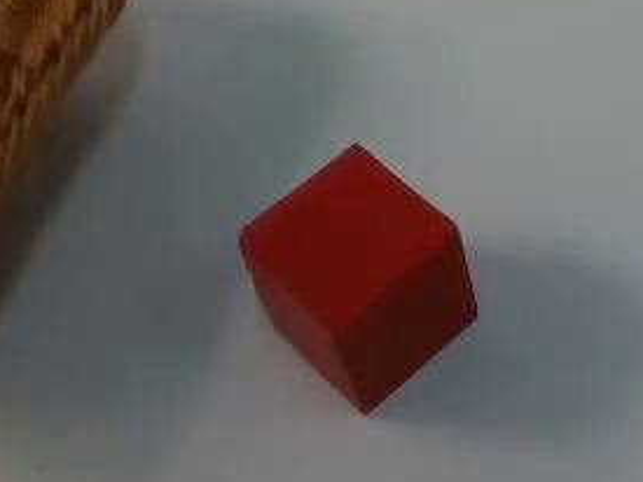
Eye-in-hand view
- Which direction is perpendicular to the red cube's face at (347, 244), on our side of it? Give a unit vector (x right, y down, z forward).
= x=-0.21, y=-0.57, z=-0.80
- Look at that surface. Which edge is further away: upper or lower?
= upper
